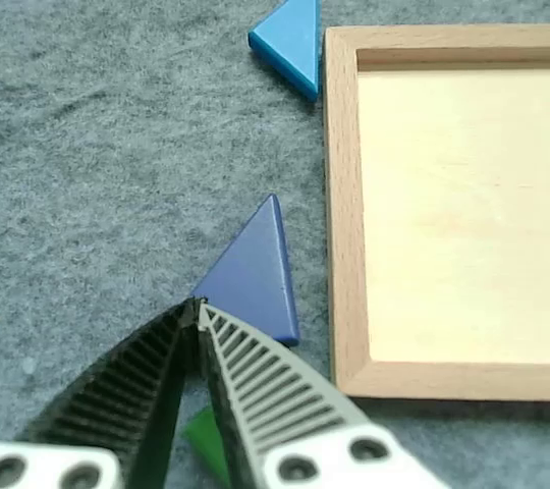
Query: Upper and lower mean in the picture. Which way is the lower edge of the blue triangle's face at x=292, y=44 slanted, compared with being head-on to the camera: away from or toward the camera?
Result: toward
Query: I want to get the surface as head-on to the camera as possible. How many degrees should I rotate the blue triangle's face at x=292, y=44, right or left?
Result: turn it left by 4 degrees
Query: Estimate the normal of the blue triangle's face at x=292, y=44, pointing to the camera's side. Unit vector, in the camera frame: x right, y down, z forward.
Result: (0.04, -0.26, -0.97)
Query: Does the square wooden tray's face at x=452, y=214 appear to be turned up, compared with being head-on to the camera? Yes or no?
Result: yes
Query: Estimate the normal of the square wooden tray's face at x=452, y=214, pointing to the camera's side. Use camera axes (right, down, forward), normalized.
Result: (0.07, -0.25, -0.97)
